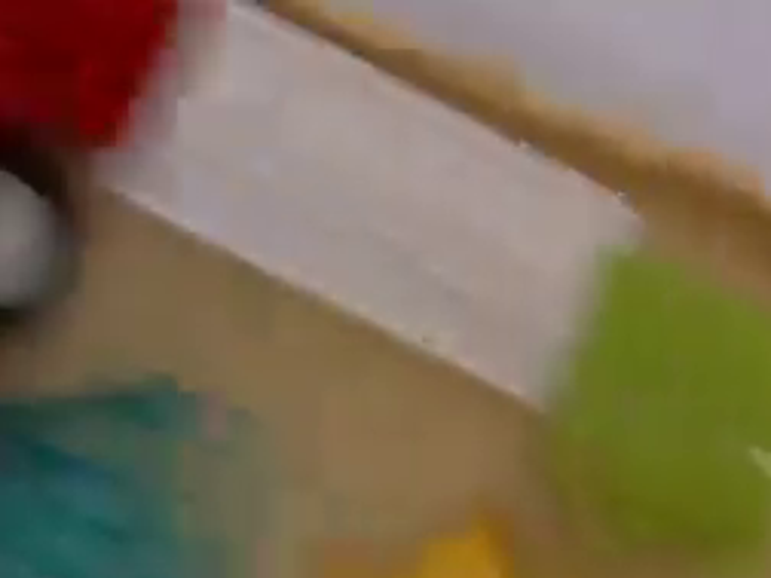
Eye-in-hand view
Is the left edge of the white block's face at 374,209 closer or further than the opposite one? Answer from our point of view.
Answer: further
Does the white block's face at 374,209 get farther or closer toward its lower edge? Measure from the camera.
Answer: closer
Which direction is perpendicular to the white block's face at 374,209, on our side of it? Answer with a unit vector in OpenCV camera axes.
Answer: (-0.28, -0.19, -0.94)
